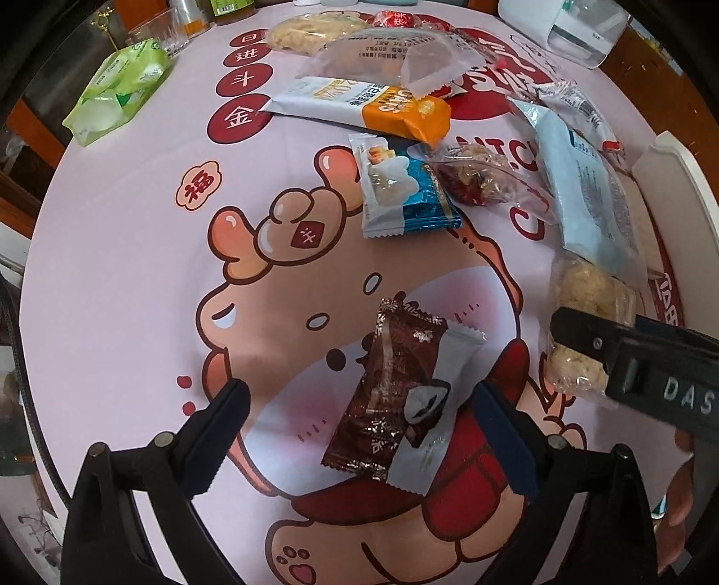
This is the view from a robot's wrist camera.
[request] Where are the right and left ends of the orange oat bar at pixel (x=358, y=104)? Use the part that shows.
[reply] (x=449, y=127) and (x=264, y=95)
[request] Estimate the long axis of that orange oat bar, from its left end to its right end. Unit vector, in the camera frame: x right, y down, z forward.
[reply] x=0.87, y=0.42, z=-0.25
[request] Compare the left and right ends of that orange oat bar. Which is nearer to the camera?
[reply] right
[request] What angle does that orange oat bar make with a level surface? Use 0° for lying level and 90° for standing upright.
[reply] 9 degrees
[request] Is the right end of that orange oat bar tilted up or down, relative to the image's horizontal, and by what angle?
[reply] down by 10 degrees
